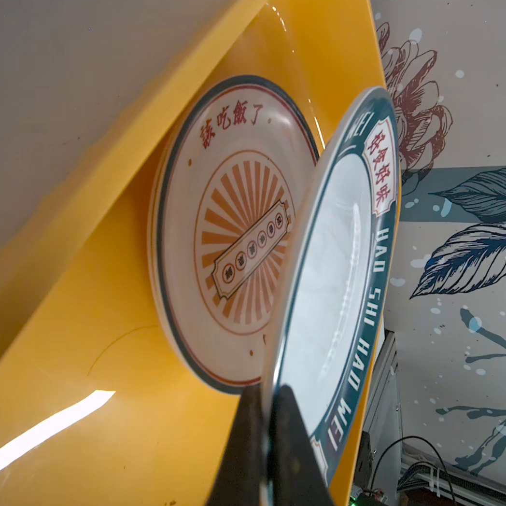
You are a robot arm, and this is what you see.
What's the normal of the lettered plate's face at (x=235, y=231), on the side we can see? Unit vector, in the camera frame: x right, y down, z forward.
x=0.80, y=0.09, z=-0.59
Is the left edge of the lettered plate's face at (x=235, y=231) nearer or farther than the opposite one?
nearer
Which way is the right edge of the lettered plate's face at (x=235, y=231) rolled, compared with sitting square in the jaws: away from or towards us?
away from us
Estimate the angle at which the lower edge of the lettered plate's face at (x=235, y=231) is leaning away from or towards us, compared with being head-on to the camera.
away from us by 5 degrees
